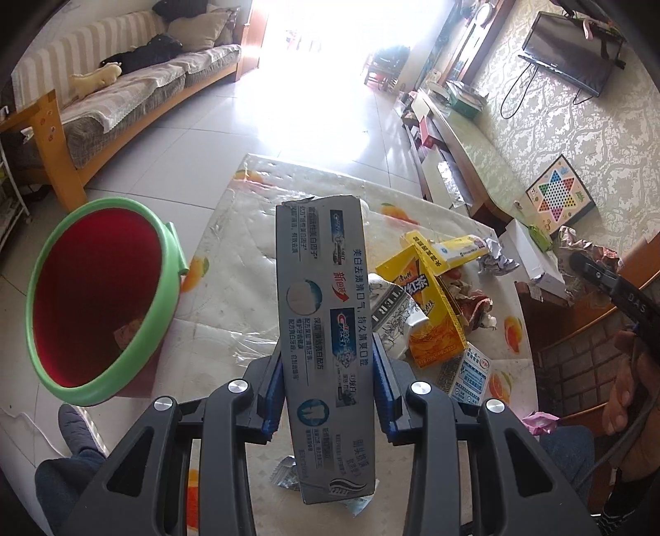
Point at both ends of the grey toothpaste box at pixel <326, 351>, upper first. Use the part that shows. <316, 196> and <338, 503>
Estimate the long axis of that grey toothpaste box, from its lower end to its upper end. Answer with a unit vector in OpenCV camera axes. x=-0.07, y=-0.99, z=0.12
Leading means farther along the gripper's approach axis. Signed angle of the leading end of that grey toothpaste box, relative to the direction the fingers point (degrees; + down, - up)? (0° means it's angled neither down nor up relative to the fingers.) -70
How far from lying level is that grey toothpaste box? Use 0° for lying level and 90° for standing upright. 25 degrees
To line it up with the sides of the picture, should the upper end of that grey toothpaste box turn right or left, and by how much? Turn it right by 4 degrees
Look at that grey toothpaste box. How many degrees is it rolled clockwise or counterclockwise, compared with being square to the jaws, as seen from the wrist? Counterclockwise by 4 degrees
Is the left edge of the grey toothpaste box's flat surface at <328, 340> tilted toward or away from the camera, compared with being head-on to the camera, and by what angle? Toward the camera by 6 degrees
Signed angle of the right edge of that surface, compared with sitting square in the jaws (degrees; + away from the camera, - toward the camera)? 6
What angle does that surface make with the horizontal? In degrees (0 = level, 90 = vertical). 28 degrees
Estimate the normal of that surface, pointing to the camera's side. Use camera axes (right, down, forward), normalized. x=0.11, y=-0.12, z=-0.99
